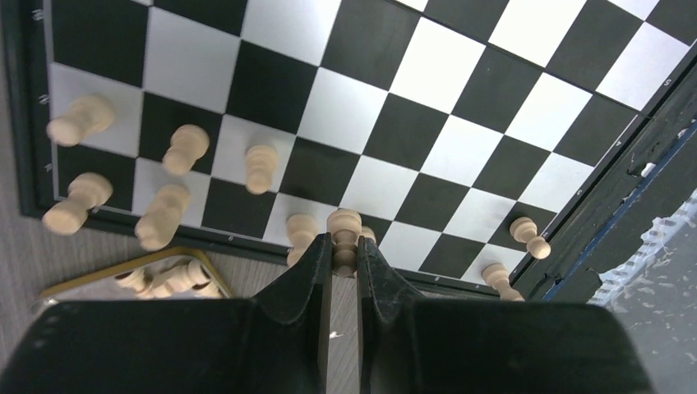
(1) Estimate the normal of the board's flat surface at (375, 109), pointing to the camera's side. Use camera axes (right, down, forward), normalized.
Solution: [0.13, 0.54, -0.83]
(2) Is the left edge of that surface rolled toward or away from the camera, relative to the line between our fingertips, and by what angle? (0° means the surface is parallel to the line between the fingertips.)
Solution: Toward the camera by 7 degrees.
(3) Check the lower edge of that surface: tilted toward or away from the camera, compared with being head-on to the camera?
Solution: Away from the camera.
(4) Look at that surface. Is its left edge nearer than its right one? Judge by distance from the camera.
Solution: Yep.
